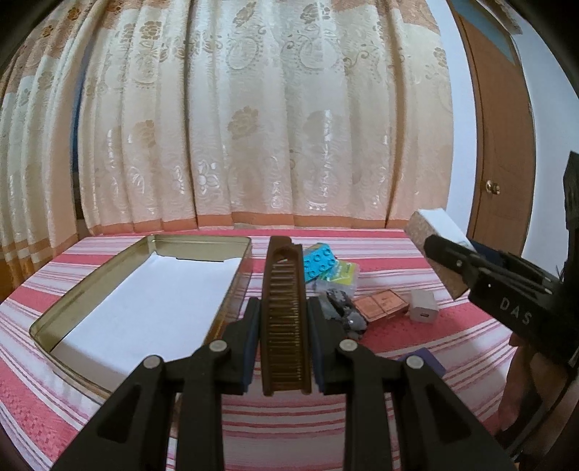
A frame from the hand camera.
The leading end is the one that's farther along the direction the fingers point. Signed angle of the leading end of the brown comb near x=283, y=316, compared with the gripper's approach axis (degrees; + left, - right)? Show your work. Ends: upper x=282, y=235; lower x=285, y=396
Axis, lower to upper (right, down, forward): [-0.03, -0.71, 0.70]
Fingers: [-0.04, -0.21, 0.98]
Result: 1
